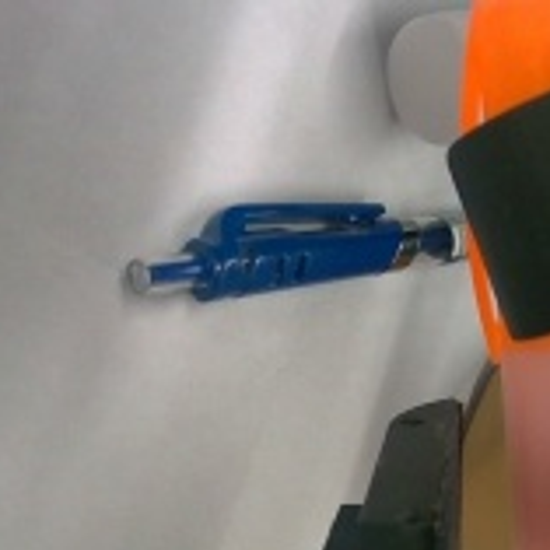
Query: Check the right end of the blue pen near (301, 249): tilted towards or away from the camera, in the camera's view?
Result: away from the camera
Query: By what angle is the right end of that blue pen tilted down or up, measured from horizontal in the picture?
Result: up by 8°
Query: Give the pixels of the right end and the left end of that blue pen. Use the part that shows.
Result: (464, 227) and (126, 274)
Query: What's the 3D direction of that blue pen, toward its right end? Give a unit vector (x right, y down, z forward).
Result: [0.79, -0.15, 0.59]
